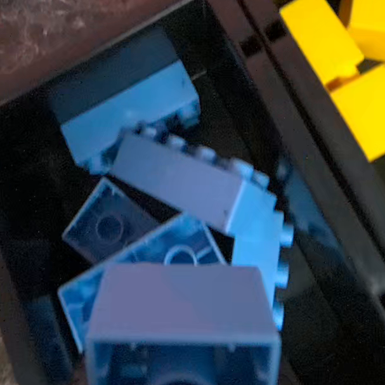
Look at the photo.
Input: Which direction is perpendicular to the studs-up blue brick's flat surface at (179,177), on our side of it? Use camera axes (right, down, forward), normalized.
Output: x=-0.54, y=-0.15, z=-0.83
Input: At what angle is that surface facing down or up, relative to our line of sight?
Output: 12° up.
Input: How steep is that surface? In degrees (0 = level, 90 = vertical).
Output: 30°.
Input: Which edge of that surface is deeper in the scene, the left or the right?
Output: Left.
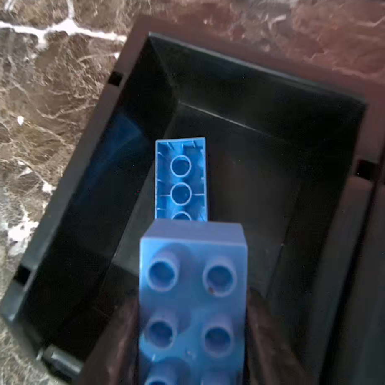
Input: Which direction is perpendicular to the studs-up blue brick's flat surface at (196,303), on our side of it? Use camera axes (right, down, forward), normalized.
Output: x=-0.09, y=0.06, z=-0.99
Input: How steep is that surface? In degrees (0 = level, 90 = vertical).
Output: 10°.
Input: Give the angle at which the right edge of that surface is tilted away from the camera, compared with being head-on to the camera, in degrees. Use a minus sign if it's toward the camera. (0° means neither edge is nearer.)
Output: -5
